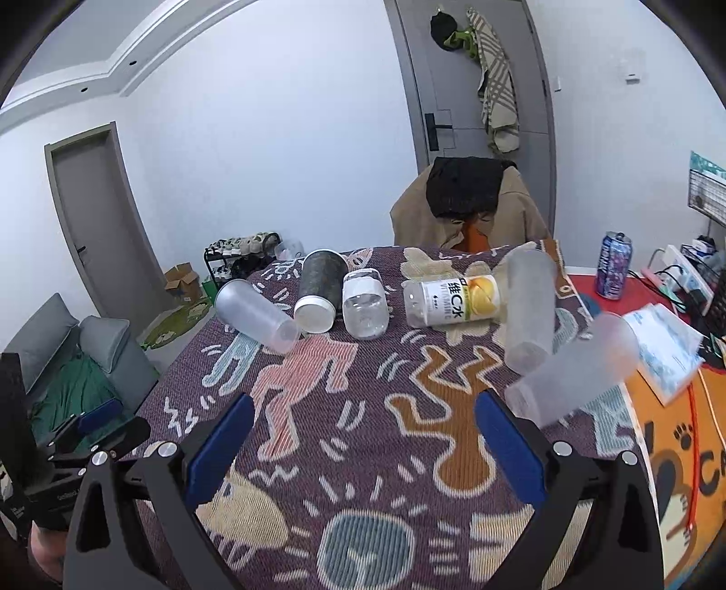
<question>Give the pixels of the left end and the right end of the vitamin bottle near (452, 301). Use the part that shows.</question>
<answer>(405, 308) and (500, 295)</answer>
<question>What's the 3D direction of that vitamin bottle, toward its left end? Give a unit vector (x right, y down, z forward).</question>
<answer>(-0.97, 0.14, 0.20)</answer>
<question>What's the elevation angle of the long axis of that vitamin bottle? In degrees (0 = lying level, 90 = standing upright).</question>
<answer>3°</answer>
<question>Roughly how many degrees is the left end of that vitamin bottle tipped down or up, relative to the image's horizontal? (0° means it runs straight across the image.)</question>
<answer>8° down</answer>
